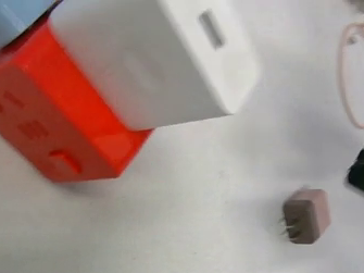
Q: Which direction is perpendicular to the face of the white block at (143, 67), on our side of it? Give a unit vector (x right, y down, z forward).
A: (-0.46, 0.65, -0.60)
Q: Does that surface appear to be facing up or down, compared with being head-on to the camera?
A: down
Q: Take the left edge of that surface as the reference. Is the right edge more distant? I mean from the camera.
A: no
